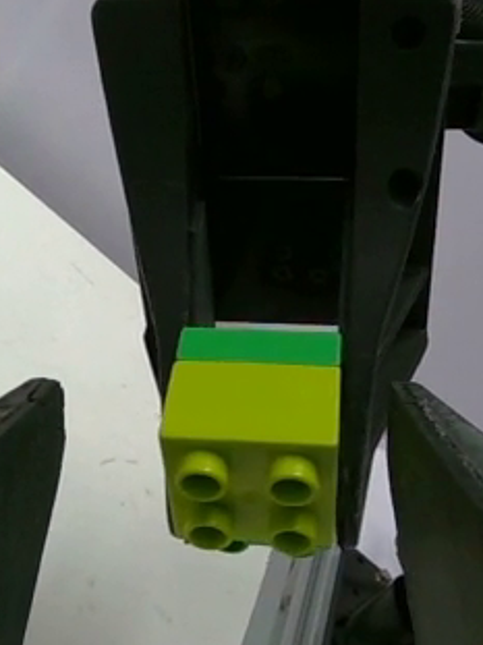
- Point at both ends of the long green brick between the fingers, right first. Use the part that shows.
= x=341, y=349 and x=179, y=343
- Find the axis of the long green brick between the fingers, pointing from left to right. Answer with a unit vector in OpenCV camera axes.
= (1.00, 0.04, -0.09)
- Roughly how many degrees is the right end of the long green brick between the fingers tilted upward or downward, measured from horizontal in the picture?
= 2 degrees down
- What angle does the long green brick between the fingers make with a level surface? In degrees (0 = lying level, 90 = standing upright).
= 39 degrees
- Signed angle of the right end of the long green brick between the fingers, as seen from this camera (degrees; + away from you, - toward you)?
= -4
